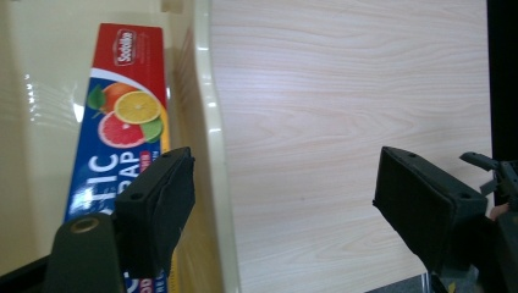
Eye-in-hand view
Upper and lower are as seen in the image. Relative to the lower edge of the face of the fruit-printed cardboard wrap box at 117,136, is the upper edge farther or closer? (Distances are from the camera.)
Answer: Farther.
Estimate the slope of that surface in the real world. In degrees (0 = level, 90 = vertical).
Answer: 20°.
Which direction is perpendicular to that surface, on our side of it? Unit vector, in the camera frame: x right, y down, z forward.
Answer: x=0.28, y=-0.32, z=-0.91
